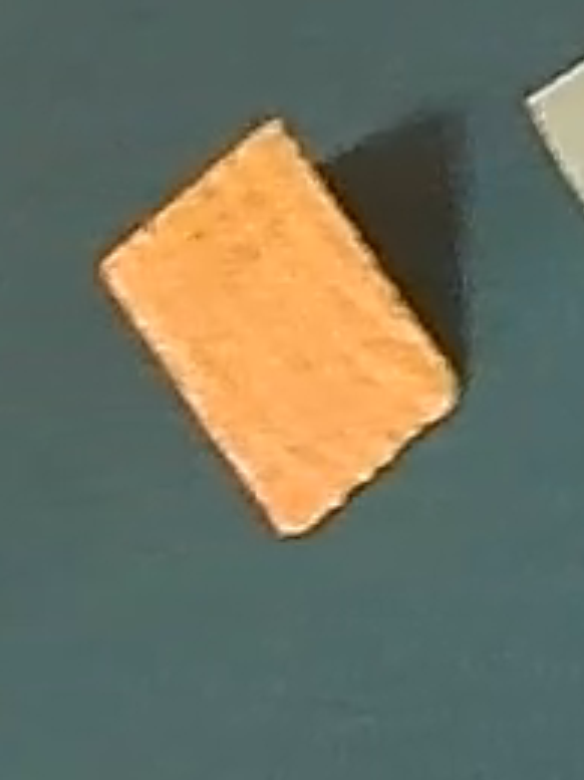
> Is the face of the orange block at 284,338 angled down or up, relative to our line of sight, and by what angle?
0 degrees
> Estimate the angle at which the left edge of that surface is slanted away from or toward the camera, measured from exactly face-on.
7 degrees away
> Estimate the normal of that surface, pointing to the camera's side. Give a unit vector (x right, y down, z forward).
x=-0.12, y=0.02, z=-0.99
